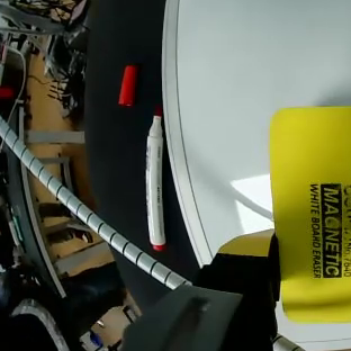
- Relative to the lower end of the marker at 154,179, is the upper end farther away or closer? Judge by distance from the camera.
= closer
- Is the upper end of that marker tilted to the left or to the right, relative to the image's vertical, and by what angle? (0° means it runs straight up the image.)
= 0°
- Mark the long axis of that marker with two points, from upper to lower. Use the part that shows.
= 159,107 and 159,251
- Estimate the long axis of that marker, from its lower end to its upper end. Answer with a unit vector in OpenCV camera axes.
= x=0.05, y=-0.98, z=-0.21
